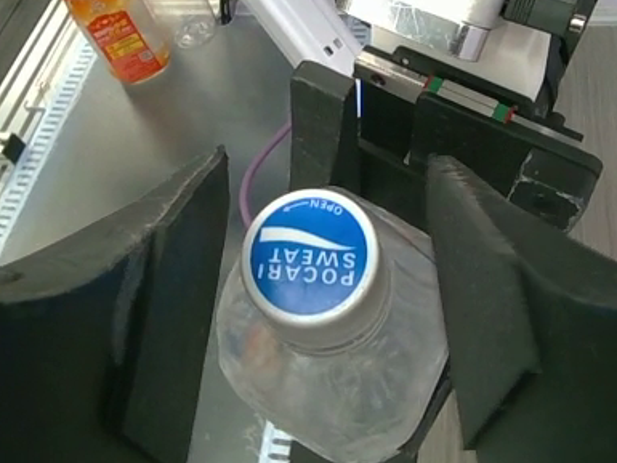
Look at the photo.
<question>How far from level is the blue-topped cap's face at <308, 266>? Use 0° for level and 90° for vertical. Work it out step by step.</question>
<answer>Normal (right, down, forward): [-0.19, -0.16, -0.97]
Up: [-0.21, -0.43, -0.88]
Result: 16°</answer>
